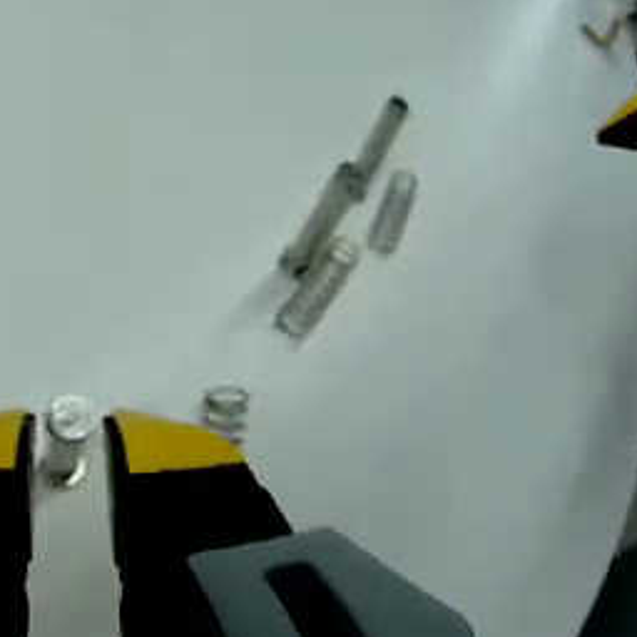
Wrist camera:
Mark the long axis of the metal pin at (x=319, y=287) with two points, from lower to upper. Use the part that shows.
(x=286, y=333) and (x=350, y=240)

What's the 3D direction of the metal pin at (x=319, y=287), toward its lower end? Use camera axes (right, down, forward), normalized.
(-0.43, 0.63, -0.64)

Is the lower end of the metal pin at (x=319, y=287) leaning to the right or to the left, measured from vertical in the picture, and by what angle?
35° to the left

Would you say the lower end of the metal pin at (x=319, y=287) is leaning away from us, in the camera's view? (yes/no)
no

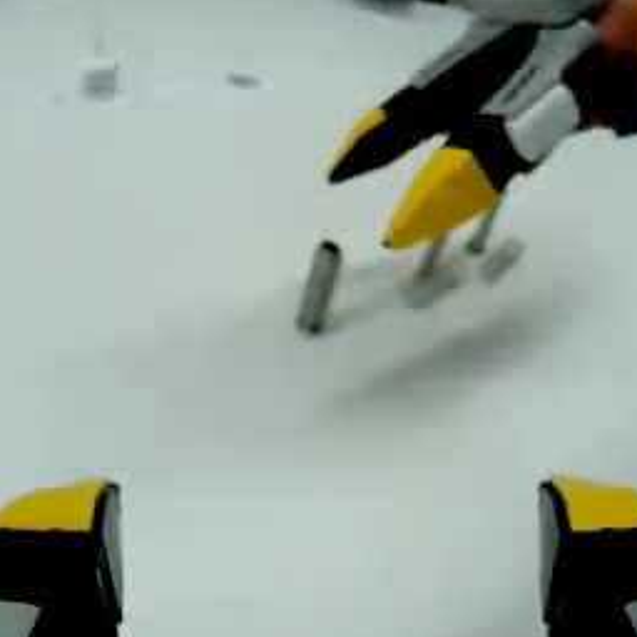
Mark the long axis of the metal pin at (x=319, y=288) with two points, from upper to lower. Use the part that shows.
(x=332, y=242) and (x=307, y=333)

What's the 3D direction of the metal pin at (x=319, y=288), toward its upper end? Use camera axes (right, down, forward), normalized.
(0.20, -0.70, -0.68)

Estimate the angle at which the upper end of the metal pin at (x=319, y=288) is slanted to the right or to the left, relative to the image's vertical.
15° to the right

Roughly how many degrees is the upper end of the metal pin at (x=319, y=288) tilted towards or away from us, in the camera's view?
40° towards us

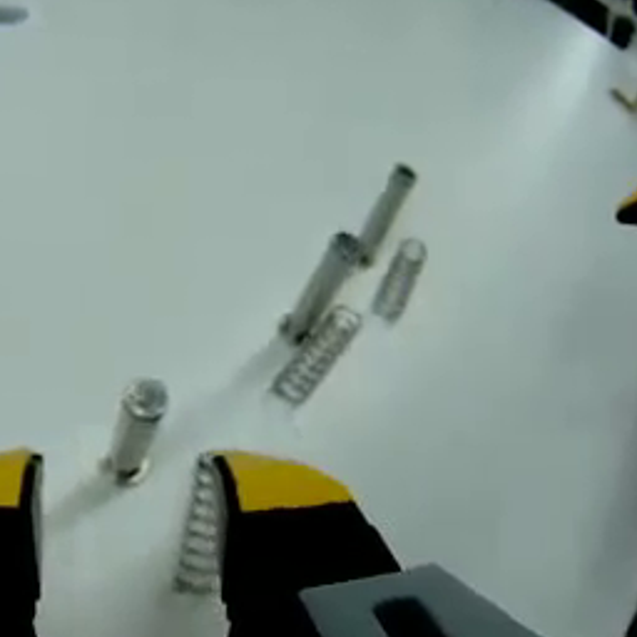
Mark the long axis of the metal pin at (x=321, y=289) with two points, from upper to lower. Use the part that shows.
(x=353, y=238) and (x=288, y=340)

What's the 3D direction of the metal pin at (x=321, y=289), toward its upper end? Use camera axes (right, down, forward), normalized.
(0.39, -0.56, -0.73)

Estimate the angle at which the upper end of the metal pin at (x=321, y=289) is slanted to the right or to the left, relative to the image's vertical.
32° to the right

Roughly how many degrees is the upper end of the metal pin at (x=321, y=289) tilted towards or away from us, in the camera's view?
45° towards us

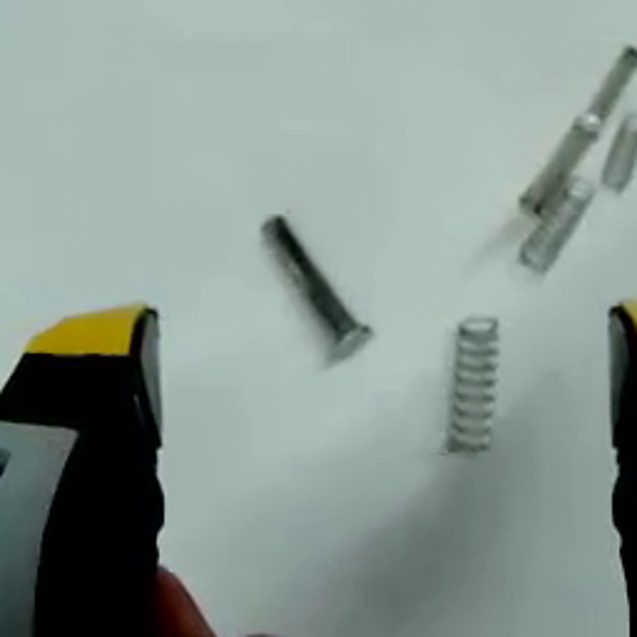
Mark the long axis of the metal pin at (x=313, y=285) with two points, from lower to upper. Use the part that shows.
(x=358, y=349) and (x=269, y=219)

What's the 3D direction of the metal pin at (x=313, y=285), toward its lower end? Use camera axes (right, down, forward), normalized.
(0.54, 0.81, -0.24)

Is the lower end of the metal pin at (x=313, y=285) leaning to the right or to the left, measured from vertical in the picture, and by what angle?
35° to the right

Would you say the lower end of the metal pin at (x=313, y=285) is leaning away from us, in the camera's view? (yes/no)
no

